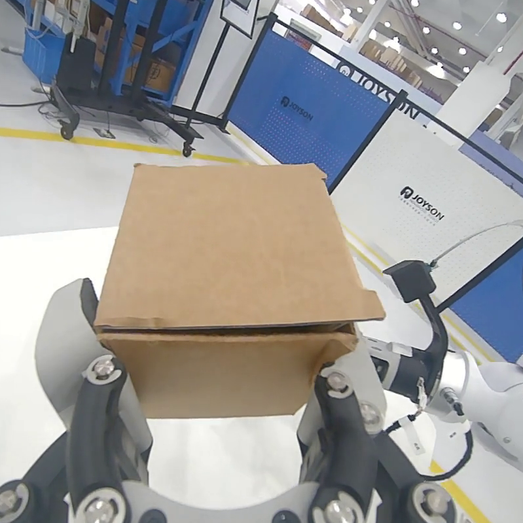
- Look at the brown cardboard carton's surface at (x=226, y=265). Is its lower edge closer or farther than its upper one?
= Closer.
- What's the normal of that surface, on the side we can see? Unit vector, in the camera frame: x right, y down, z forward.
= x=0.15, y=-0.67, z=-0.73
